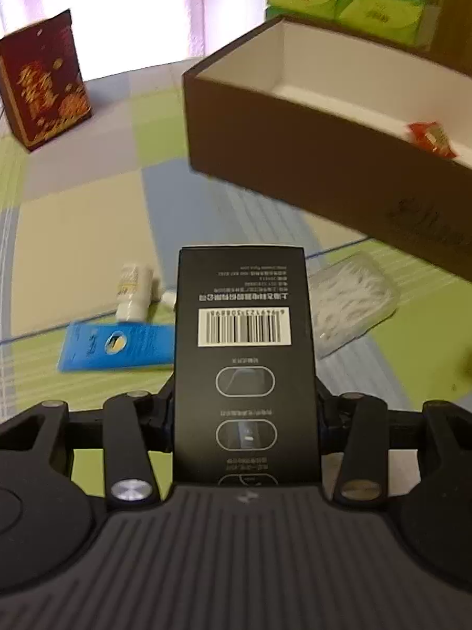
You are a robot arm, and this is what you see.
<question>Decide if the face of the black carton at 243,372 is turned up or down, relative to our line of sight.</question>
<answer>Up.</answer>
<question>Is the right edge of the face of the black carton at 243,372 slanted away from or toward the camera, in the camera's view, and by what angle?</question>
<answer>1 deg toward.</answer>
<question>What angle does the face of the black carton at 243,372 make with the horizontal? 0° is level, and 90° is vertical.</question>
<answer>10 deg.</answer>
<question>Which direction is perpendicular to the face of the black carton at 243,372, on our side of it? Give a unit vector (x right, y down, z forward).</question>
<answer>(-0.04, -0.34, -0.94)</answer>
